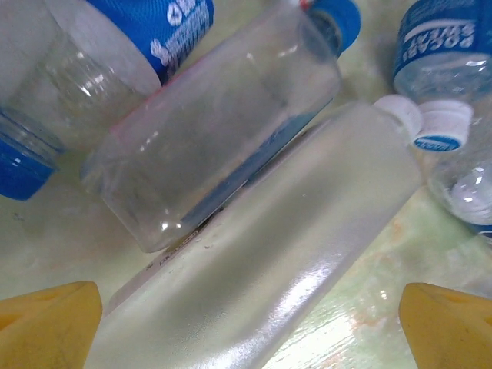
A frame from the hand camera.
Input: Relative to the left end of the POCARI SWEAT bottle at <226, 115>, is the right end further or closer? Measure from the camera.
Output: Further.
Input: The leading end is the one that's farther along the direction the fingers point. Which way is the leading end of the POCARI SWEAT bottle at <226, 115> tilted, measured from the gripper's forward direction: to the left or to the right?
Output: Right.
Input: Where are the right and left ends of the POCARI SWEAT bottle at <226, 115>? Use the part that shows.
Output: <353, 2> and <112, 219>
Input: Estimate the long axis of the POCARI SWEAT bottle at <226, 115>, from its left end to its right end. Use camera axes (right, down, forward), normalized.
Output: (0.68, -0.69, 0.27)
